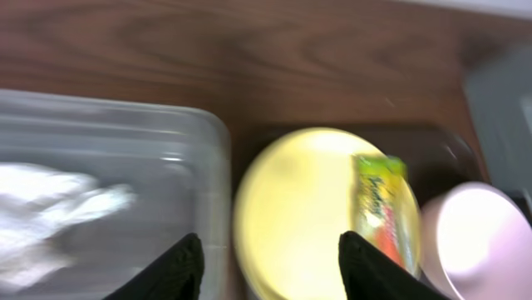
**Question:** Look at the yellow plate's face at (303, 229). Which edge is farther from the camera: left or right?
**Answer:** right

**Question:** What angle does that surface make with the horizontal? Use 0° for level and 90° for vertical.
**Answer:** 2 degrees

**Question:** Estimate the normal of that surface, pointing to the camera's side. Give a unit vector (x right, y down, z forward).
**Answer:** x=0.23, y=-0.26, z=-0.94

